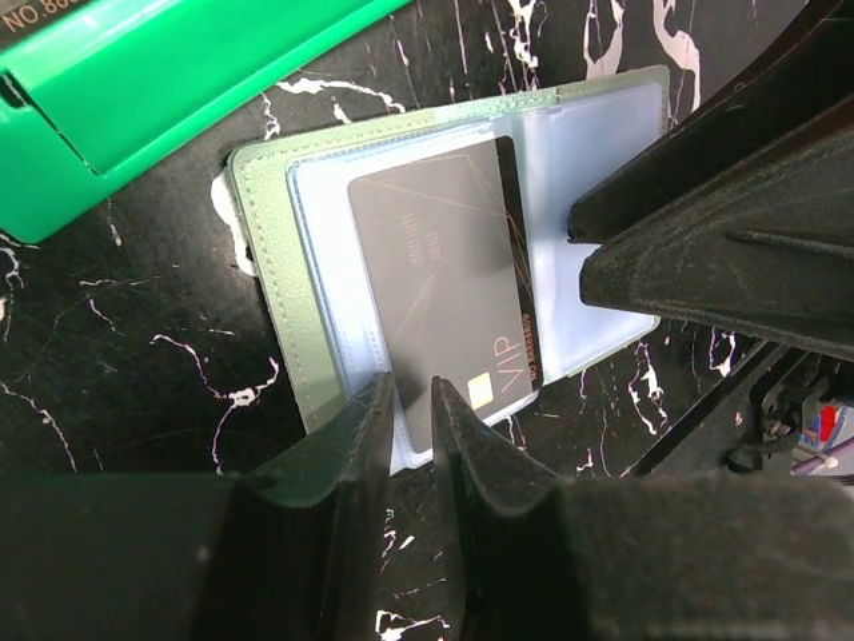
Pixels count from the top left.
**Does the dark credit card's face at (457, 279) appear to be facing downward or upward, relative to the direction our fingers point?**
Upward

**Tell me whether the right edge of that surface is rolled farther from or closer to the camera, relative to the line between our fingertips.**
Farther from the camera

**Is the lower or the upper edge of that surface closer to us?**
The upper edge

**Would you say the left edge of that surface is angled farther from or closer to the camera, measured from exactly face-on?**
Closer to the camera

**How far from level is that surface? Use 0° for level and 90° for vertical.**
3 deg

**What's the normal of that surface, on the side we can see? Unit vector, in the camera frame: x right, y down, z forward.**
[0.52, 0.23, -0.82]

